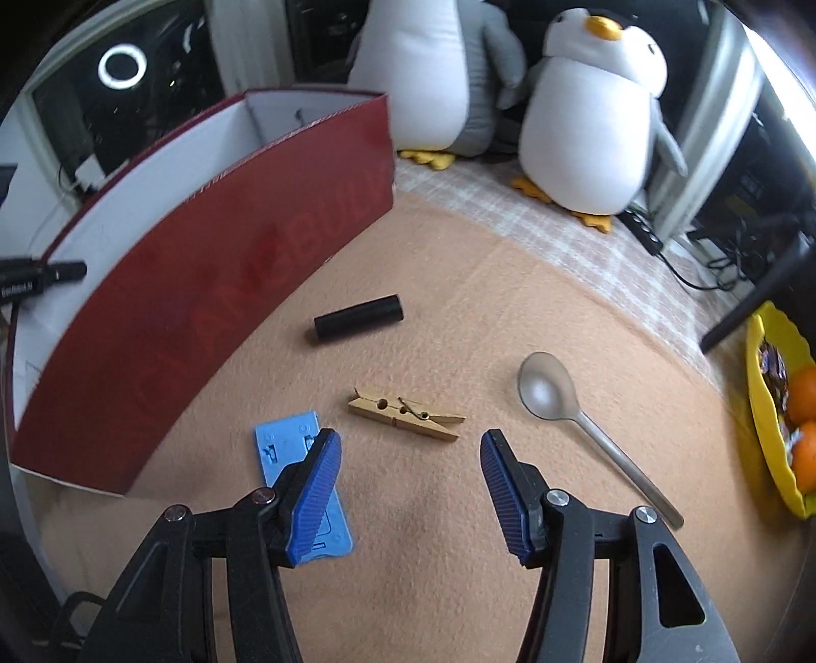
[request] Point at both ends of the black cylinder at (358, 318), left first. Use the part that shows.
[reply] (315, 331) and (401, 305)
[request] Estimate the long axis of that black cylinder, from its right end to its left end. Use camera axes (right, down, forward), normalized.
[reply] x=-0.95, y=0.29, z=-0.15
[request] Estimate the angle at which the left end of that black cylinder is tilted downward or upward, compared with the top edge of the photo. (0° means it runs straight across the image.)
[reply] Downward by 17 degrees
